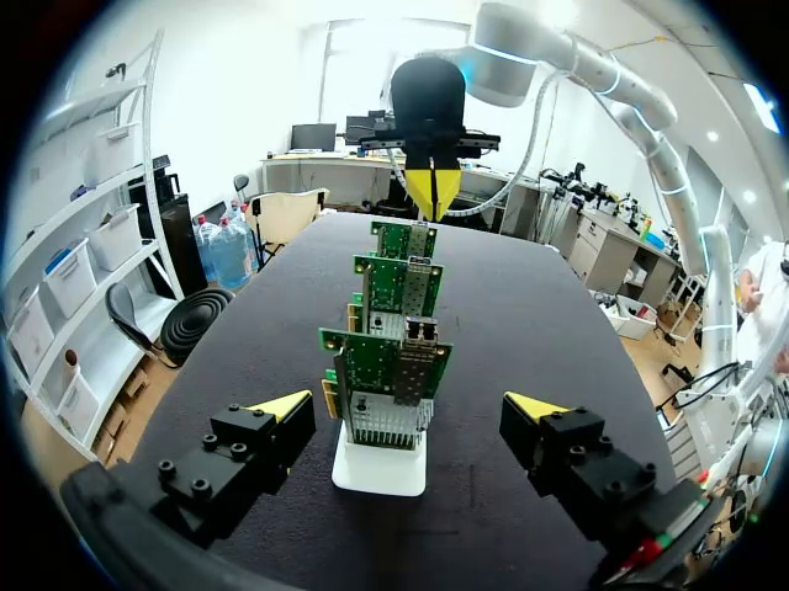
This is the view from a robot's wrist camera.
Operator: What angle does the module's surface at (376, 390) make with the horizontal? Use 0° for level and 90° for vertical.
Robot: 83°
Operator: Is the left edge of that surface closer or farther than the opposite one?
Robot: farther
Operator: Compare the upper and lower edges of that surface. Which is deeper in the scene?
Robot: lower
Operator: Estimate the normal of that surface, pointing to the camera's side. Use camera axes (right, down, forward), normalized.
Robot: [-0.12, 0.47, -0.87]
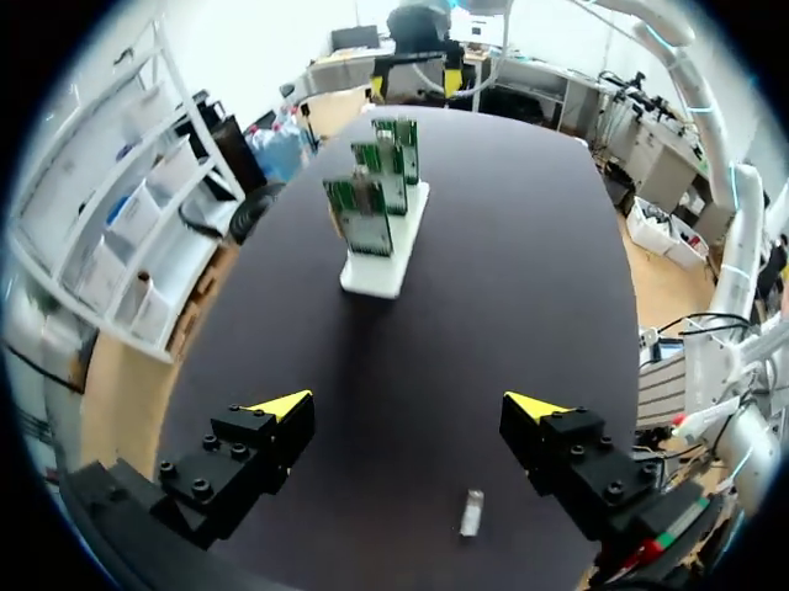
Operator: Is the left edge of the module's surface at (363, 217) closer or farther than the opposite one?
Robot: farther
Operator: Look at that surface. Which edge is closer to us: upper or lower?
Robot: upper
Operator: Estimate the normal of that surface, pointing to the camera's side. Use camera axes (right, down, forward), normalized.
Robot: [-0.18, 0.85, -0.49]
